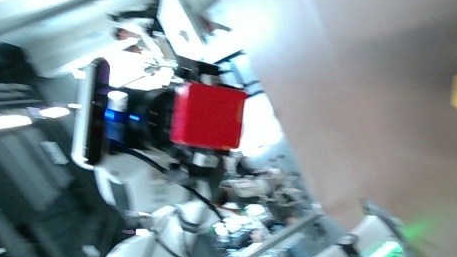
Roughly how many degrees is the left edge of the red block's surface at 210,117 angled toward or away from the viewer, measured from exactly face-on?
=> 4 degrees toward
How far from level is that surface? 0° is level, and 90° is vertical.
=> 86 degrees
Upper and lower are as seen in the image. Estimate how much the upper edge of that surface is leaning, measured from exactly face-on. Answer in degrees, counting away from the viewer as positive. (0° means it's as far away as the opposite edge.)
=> -5
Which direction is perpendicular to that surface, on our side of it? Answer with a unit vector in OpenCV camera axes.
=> [0.11, 0.12, -0.99]
